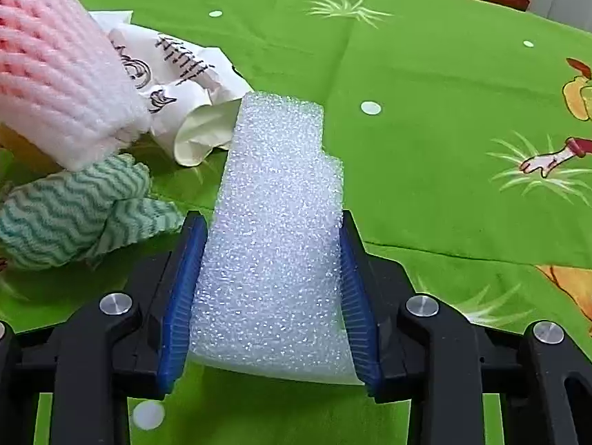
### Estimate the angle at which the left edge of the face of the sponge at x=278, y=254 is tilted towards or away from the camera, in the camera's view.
towards by 7°

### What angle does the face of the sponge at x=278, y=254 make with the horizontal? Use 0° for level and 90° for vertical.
14°

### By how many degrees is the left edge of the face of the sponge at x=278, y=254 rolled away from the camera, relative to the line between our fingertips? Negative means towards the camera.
-5

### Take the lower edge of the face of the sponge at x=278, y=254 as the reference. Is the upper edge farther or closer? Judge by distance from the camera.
farther

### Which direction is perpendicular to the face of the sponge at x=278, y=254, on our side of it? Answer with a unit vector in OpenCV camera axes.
(0.15, -0.39, -0.91)

